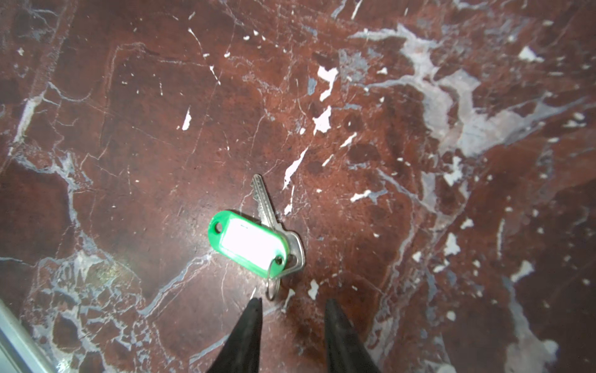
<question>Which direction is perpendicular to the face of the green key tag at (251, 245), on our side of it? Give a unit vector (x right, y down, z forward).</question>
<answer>x=-0.21, y=-0.10, z=-0.97</answer>
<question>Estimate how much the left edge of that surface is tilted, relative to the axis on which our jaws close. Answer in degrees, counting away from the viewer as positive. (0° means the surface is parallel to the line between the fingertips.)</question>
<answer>14</answer>
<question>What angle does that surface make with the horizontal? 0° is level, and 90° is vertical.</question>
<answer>3°</answer>
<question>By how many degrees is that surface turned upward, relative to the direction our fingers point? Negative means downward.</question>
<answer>32</answer>
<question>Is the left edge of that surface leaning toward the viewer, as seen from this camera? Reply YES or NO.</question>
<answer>NO</answer>
